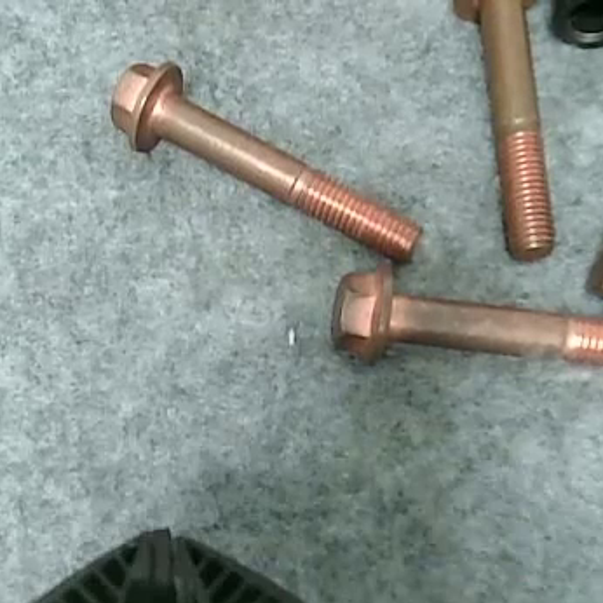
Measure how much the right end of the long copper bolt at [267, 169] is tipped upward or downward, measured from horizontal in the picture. Downward by 28°
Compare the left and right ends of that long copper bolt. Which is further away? The left end
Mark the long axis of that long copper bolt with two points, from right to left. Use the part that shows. [414, 247] and [115, 86]
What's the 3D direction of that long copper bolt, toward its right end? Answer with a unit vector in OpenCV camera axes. [0.87, 0.49, -0.11]
